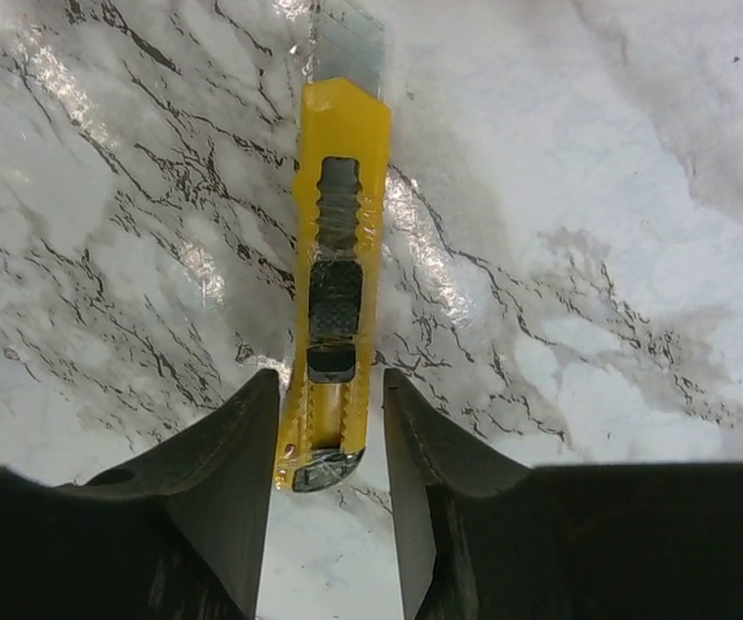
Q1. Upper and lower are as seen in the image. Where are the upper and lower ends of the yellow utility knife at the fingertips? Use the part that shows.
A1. <353, 1> and <325, 493>

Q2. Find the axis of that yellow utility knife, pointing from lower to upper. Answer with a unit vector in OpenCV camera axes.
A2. x=0.08, y=-0.95, z=-0.29

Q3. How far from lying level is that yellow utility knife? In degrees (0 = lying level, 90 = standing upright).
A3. 7 degrees

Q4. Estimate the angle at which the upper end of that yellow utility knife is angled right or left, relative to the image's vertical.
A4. Right by 3 degrees

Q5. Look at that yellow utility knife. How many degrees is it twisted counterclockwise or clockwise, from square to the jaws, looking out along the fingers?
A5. Clockwise by 5 degrees

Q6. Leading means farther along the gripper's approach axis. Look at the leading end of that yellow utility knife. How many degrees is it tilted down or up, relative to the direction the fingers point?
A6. Up by 58 degrees

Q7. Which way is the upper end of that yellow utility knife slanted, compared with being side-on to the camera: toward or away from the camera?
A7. Toward

